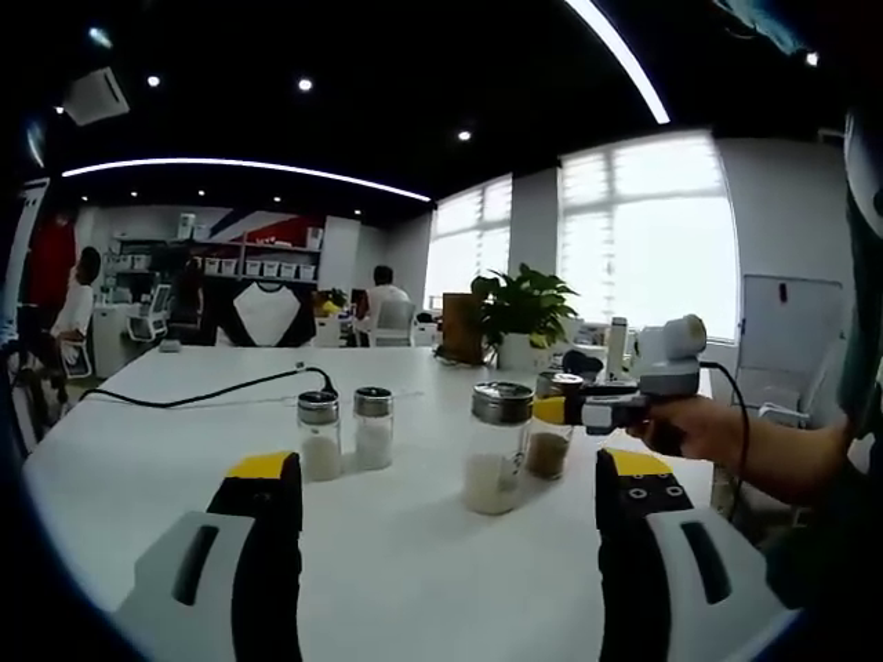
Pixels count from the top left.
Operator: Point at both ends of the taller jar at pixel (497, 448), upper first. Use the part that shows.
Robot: (506, 382) and (485, 514)
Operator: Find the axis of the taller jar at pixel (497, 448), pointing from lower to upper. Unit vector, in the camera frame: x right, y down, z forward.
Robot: x=0.09, y=-0.99, z=-0.07
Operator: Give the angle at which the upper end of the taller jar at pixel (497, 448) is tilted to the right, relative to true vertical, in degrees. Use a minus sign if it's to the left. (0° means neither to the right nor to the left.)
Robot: 0
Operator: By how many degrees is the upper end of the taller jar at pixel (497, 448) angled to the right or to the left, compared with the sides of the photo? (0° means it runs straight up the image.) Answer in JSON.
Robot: {"direction": "right", "degrees": 9}
